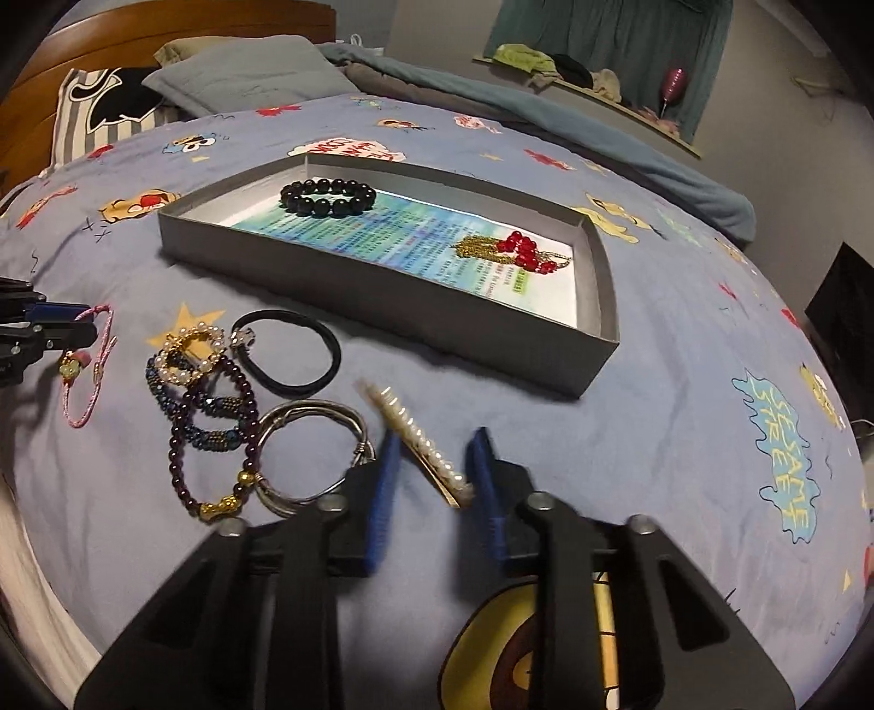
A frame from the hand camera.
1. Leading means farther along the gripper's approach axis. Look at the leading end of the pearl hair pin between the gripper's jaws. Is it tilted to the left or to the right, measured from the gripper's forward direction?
Left
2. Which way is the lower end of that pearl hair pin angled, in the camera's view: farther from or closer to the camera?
Closer
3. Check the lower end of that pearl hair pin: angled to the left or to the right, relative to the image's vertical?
Right
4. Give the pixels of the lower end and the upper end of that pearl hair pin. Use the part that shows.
(468, 503) and (368, 378)
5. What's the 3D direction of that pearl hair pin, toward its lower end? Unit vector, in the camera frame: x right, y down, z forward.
(0.61, 0.63, -0.48)
